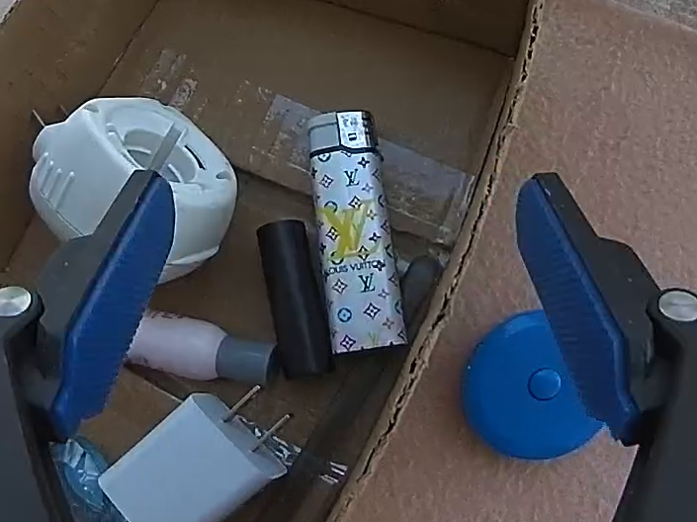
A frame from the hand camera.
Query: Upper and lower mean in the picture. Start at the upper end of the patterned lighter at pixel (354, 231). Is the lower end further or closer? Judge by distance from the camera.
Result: closer
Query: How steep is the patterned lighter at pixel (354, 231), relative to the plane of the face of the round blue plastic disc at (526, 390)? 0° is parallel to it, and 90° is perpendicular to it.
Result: 0°
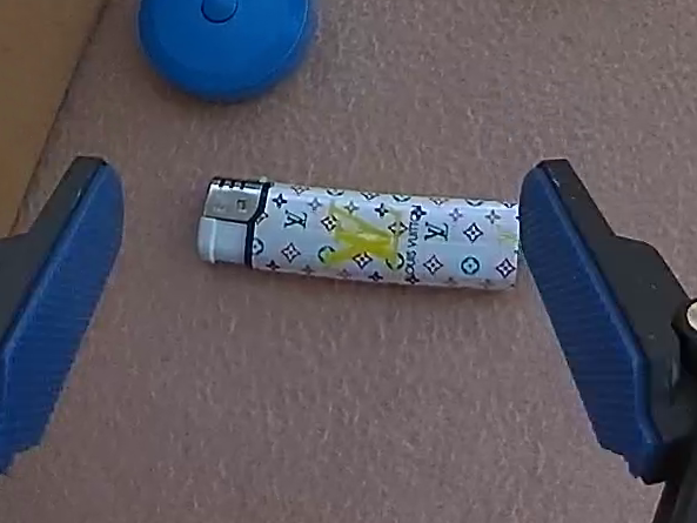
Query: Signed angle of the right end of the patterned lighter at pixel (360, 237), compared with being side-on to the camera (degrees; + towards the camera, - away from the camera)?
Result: 6
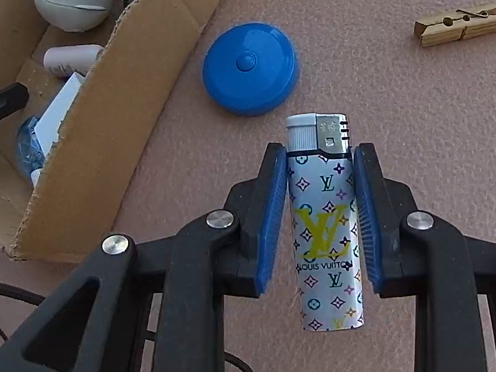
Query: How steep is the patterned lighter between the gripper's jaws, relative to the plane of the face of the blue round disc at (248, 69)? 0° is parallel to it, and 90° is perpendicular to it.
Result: 6°
